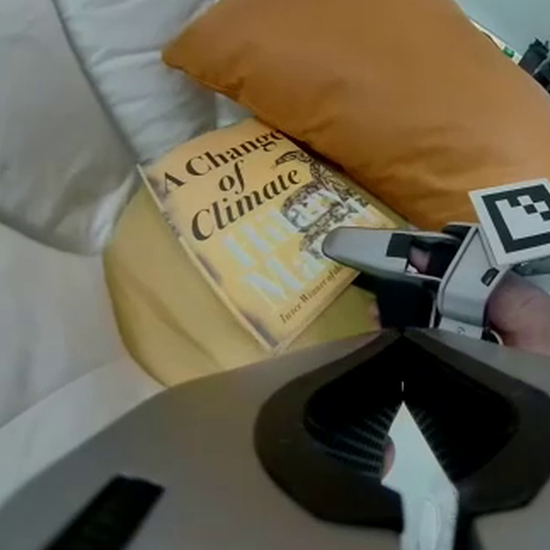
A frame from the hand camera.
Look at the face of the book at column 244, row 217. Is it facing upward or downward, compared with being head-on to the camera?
upward
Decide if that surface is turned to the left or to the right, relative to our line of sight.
to the left
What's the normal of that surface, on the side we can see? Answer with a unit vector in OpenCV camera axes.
x=-0.08, y=-0.28, z=-0.96
